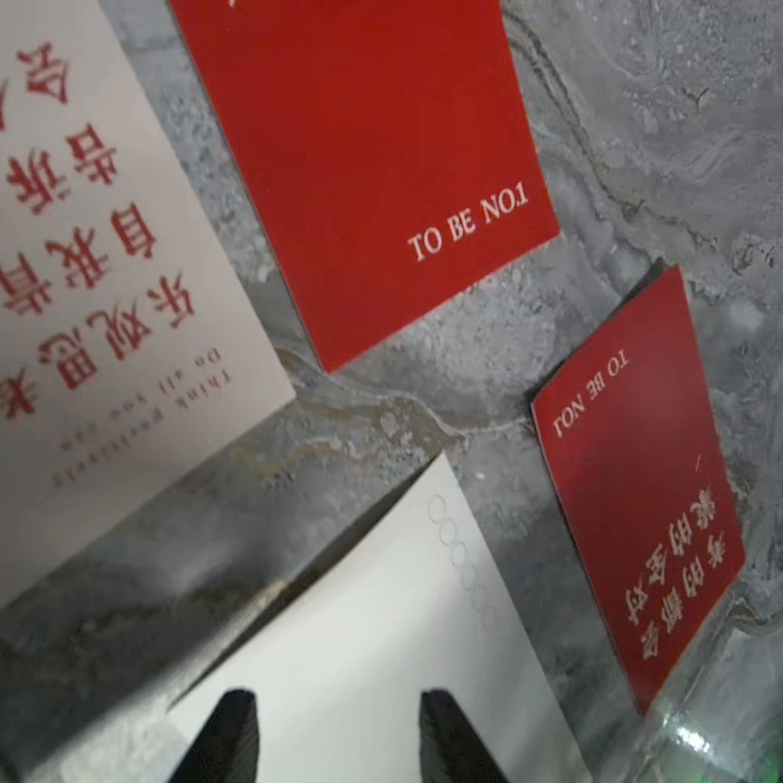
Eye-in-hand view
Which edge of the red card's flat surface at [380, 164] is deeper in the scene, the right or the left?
The right edge
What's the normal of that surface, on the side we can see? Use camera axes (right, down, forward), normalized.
[0.58, -0.01, -0.81]
